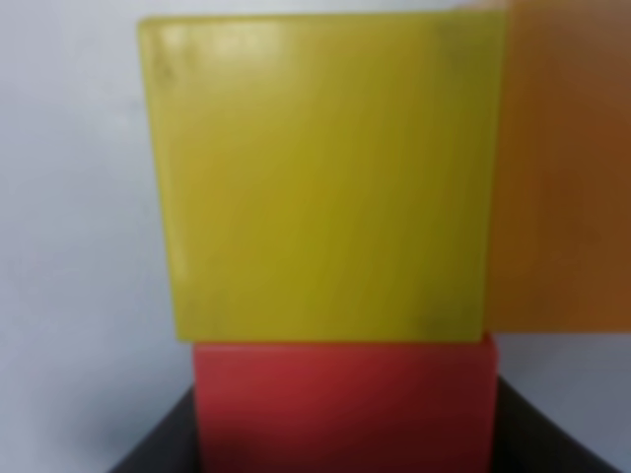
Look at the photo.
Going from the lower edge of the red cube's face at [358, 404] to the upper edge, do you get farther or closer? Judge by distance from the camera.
closer
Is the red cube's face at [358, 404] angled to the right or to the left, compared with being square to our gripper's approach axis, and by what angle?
to the left by 3 degrees
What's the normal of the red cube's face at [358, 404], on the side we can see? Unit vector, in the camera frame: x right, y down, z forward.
[-0.05, 0.28, -0.96]
